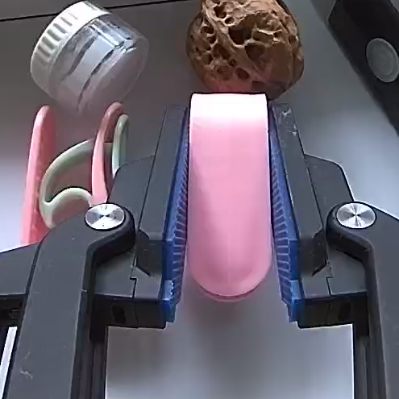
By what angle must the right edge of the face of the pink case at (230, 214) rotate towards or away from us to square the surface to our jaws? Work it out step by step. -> Normal (right, down, forward): (-0.04, -0.18, -0.98)
Line between the fingertips: (1.00, 0.01, -0.04)
Result: 0 deg
